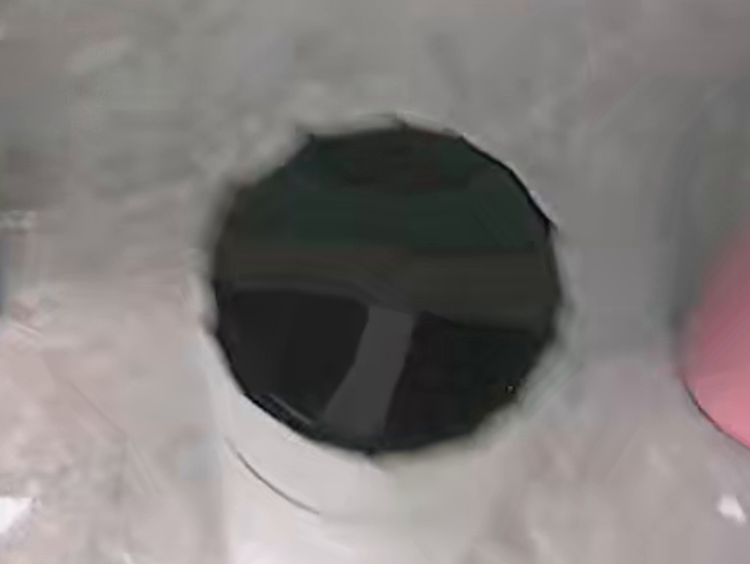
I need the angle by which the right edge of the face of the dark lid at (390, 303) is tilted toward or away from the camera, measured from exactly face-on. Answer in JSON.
{"direction": "away", "degrees": 5}
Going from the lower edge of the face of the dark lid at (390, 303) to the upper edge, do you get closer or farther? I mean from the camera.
Farther.
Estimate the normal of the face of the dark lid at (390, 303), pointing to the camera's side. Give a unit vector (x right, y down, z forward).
x=0.06, y=-0.45, z=-0.89
